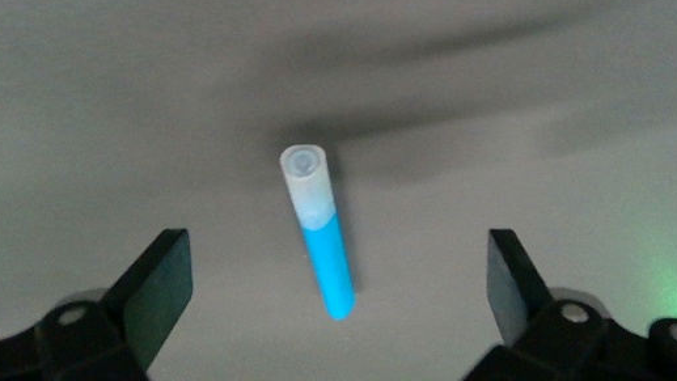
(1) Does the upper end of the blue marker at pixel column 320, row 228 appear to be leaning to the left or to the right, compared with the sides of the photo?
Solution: Left
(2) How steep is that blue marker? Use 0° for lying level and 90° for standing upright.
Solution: 1°
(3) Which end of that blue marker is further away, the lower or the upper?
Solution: Lower
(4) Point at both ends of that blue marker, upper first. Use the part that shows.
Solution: column 298, row 144 and column 344, row 318
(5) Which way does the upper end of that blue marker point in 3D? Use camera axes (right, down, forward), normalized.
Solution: [-0.11, -0.54, -0.83]
